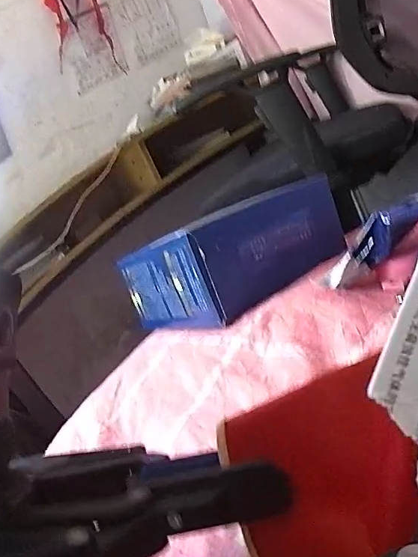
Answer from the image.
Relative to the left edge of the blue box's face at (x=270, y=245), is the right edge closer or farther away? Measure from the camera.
farther away

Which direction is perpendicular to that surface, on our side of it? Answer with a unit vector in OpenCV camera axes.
x=0.44, y=-0.09, z=-0.89

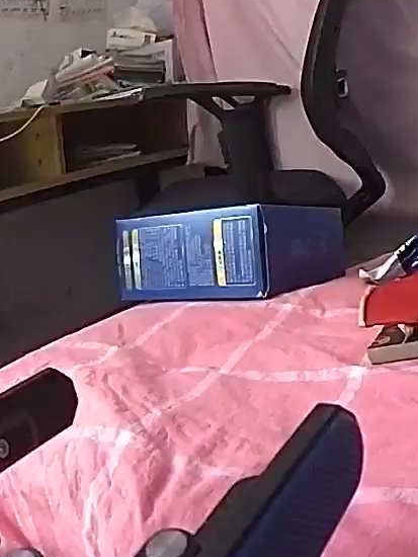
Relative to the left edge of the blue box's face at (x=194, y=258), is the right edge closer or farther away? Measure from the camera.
closer

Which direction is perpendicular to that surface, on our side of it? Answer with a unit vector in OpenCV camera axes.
x=-0.64, y=0.10, z=-0.76

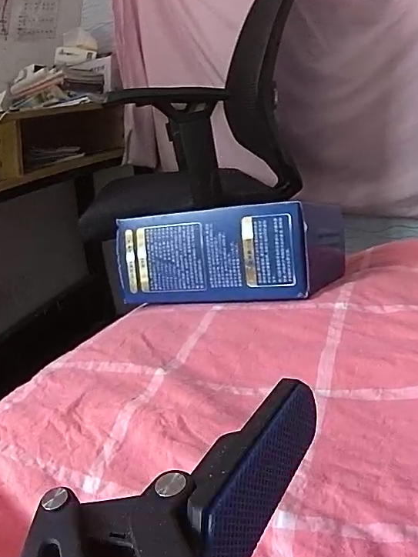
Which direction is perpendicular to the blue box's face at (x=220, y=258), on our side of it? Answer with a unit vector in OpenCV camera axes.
x=-0.45, y=0.16, z=-0.88

